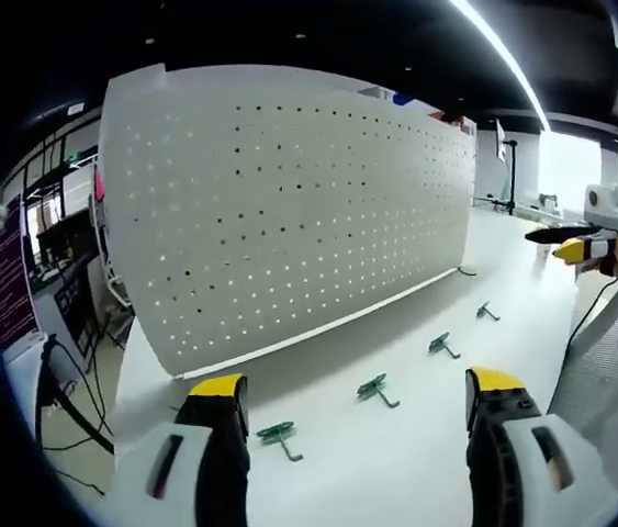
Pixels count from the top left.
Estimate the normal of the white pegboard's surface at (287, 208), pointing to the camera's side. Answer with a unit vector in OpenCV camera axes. x=0.44, y=0.30, z=-0.84
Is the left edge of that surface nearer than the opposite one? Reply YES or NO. YES
